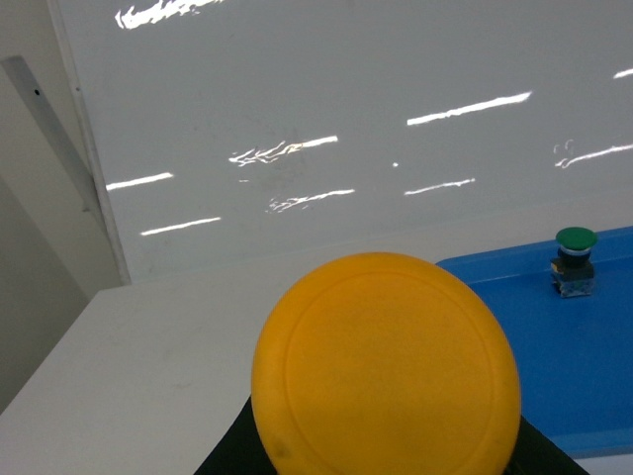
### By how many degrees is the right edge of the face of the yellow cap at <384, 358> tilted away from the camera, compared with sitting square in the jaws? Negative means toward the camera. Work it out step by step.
Normal (right, down, forward): [-0.09, -0.28, -0.96]
Line between the fingertips: [1.00, -0.03, -0.03]
Result: -3

